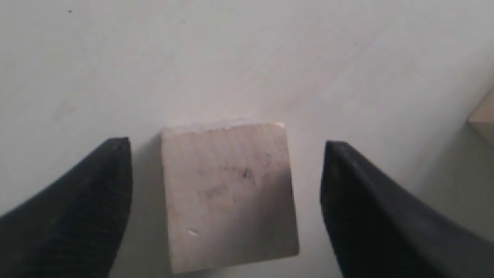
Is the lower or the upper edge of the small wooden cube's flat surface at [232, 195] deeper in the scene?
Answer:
Lower.
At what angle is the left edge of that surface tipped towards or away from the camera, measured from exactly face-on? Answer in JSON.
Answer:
{"direction": "towards", "degrees": 5}
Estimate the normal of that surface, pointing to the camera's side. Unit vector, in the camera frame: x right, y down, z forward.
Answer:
(0.11, 0.08, -0.99)
